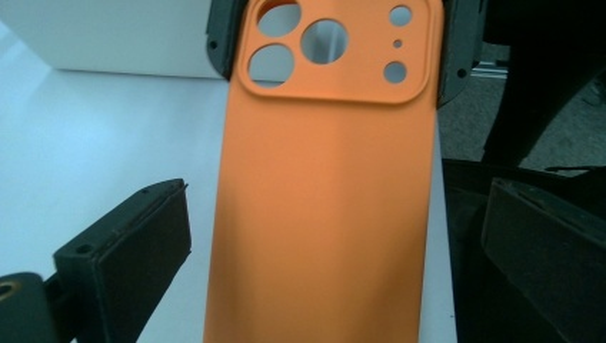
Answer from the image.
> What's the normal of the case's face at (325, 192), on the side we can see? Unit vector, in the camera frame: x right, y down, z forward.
x=-0.09, y=-0.07, z=-0.99
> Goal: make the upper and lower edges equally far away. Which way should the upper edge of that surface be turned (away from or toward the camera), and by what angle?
0 deg
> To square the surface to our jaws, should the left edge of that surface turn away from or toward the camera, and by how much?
Turn it toward the camera by 5 deg
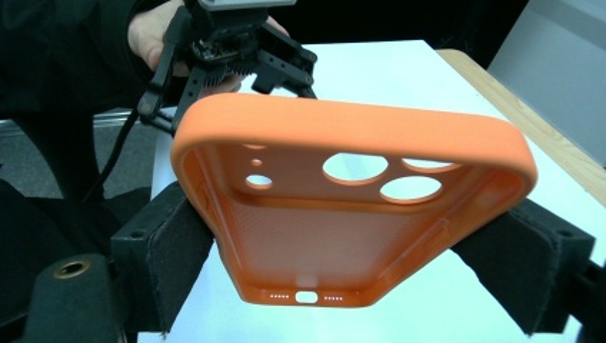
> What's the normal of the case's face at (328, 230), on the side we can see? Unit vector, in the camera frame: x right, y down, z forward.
x=-0.04, y=0.81, z=-0.58
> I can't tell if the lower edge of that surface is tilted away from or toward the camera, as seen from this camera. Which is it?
Away from the camera
